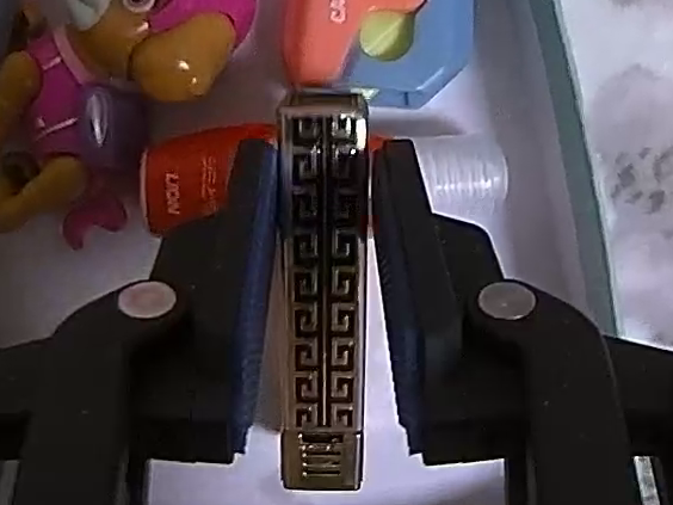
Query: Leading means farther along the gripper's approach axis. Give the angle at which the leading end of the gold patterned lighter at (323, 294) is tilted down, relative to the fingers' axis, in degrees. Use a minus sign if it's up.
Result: -73
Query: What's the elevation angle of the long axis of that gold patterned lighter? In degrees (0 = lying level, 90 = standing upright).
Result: 20 degrees
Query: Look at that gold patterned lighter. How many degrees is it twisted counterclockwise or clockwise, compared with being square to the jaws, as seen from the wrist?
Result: 1 degree clockwise
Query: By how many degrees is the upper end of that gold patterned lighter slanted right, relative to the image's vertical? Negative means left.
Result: 1
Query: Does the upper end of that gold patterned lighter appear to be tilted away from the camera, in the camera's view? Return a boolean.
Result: false
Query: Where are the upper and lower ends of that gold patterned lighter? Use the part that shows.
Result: (326, 93) and (320, 491)
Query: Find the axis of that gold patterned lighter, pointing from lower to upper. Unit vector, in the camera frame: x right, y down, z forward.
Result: (0.02, -0.94, -0.34)
